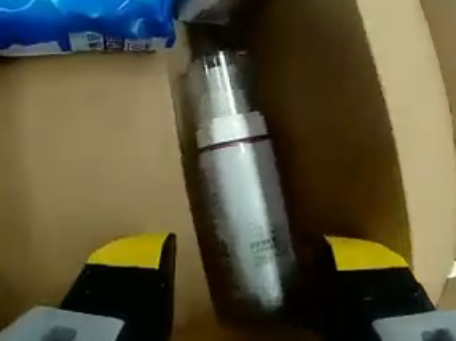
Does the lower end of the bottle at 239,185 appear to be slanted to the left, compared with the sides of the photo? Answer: no
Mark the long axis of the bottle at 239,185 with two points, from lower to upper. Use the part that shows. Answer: 271,315 and 210,53
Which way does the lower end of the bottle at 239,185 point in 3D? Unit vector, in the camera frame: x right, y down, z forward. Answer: x=0.22, y=0.98, z=-0.01
